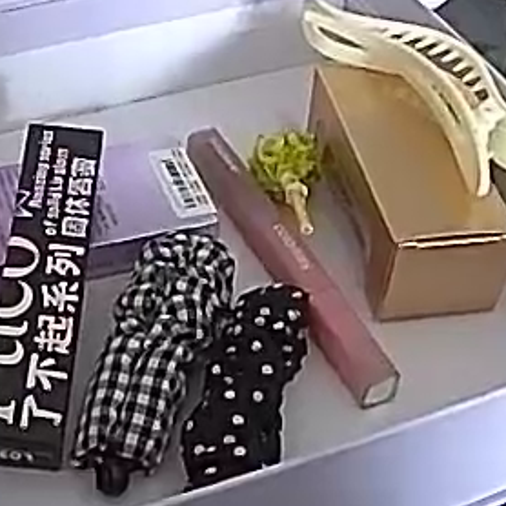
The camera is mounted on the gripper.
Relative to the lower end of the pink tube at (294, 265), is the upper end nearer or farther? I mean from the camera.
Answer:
farther
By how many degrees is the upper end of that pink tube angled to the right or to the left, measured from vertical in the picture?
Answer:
left by 37 degrees
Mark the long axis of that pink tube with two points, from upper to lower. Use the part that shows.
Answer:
(193, 133) and (391, 399)
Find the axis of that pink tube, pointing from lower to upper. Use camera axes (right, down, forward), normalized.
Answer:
x=-0.47, y=-0.64, z=0.61
